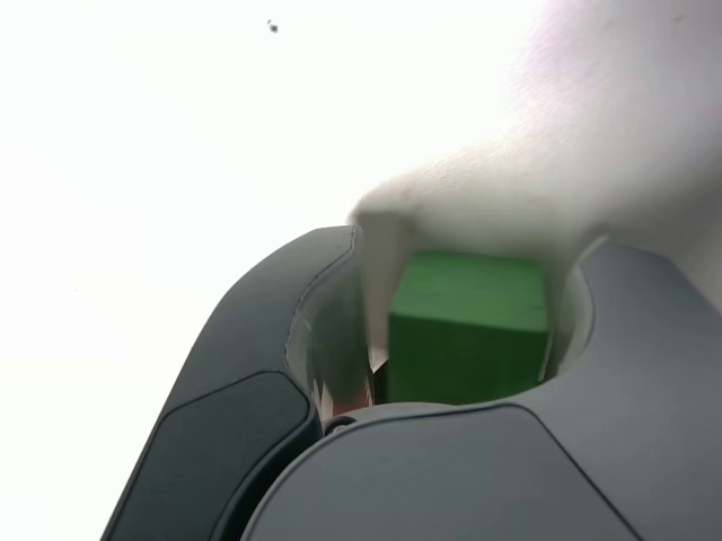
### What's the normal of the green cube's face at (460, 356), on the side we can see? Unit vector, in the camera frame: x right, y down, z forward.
(-0.31, 0.38, -0.87)

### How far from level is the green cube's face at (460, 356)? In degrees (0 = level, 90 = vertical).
6°.

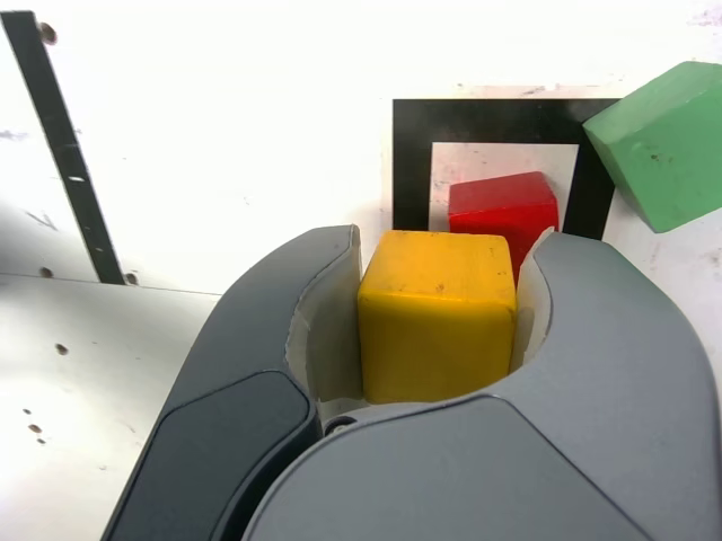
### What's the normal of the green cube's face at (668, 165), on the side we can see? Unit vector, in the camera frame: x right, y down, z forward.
(-0.22, 0.46, -0.86)

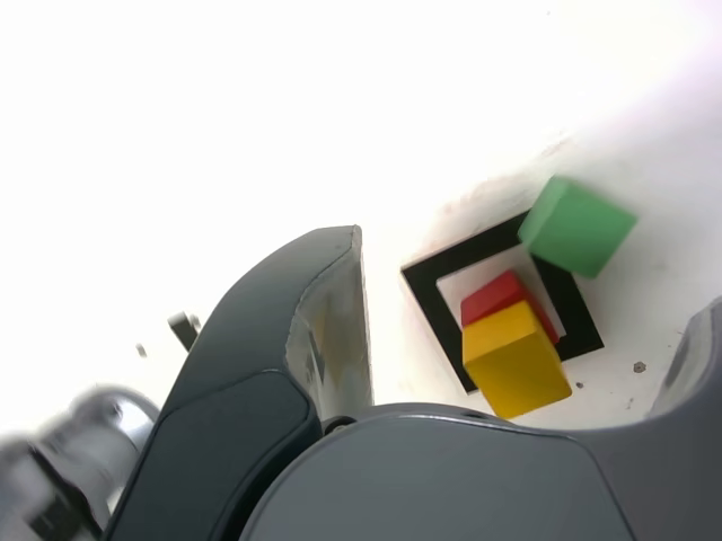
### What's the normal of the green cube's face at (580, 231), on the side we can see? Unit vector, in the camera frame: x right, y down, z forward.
(-0.20, 0.32, -0.93)

